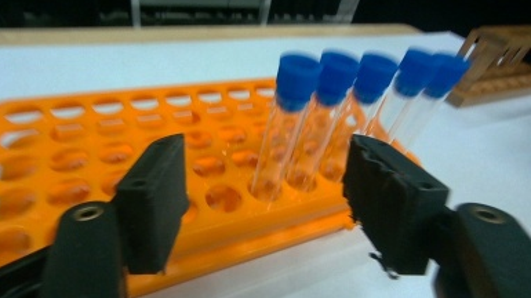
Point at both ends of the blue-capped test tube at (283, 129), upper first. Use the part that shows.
(307, 56) and (261, 199)
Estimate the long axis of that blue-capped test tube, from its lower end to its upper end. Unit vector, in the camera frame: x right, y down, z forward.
[0.20, -0.71, -0.67]
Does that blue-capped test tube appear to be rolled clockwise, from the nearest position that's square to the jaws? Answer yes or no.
yes
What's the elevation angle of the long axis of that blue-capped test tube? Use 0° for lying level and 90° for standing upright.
88°
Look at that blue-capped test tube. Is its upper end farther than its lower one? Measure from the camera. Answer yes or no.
no
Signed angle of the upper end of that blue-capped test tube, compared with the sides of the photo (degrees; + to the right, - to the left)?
18
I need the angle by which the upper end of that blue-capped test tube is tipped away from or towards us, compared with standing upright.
2° towards
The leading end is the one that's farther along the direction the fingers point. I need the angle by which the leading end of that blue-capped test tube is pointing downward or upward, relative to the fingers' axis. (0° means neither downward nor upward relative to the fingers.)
64° down
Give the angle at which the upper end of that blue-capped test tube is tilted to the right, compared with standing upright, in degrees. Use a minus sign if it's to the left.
1
